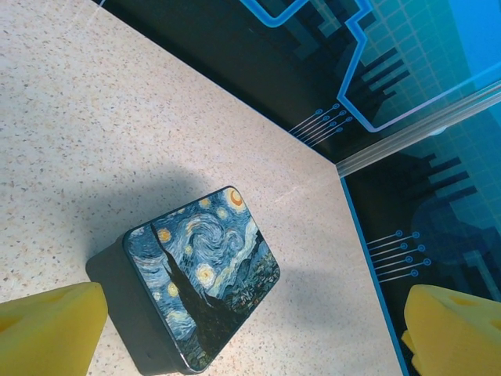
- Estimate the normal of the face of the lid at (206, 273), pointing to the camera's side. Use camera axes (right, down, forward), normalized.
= x=0.73, y=-0.41, z=-0.54
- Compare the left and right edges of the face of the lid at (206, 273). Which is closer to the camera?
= left
